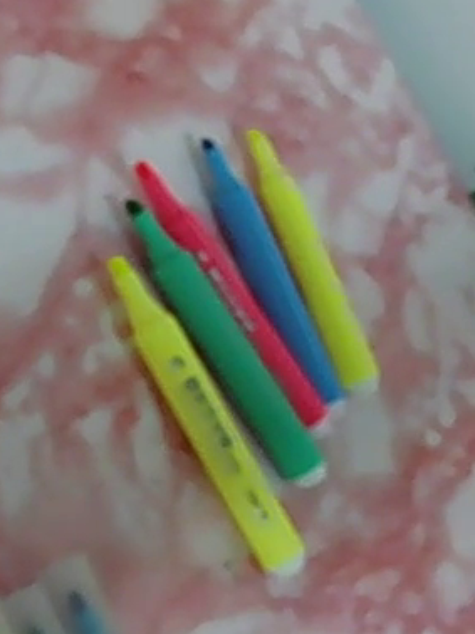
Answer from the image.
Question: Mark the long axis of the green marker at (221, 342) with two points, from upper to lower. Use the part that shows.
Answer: (130, 202) and (313, 483)

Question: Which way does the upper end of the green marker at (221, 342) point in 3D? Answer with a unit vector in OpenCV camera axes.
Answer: [-0.54, -0.84, -0.12]

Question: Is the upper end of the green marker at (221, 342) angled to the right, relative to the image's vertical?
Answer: No.

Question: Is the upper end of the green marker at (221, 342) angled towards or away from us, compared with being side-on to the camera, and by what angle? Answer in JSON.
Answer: {"direction": "towards", "degrees": 7}

